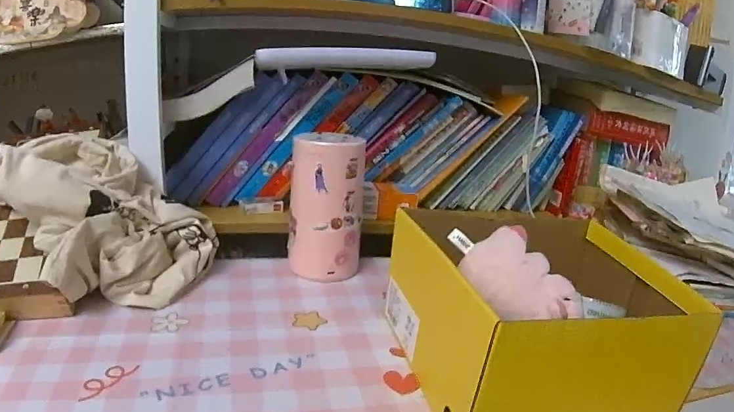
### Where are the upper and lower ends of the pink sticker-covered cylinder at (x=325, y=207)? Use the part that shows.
(x=329, y=133) and (x=321, y=281)

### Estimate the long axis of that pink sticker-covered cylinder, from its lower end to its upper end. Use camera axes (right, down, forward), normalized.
x=0.08, y=-0.96, z=-0.26

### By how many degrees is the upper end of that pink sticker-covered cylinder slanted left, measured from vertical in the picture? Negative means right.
-3

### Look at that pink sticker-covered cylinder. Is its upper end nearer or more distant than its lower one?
Nearer

